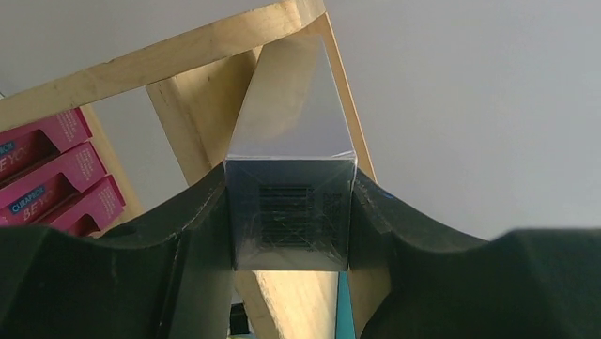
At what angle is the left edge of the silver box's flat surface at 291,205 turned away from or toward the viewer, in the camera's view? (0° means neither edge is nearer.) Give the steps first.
Normal (right, down, forward): [-0.01, 0.49, -0.87]
Result: Away from the viewer by 2°.
